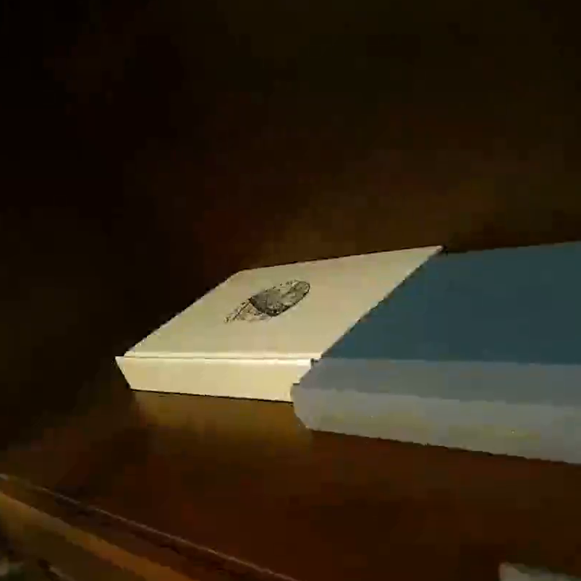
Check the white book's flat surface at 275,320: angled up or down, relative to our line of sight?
Up
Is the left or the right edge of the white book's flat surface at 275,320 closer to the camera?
Right
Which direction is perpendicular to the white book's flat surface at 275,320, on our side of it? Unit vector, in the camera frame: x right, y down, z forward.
[-0.39, -0.87, -0.29]
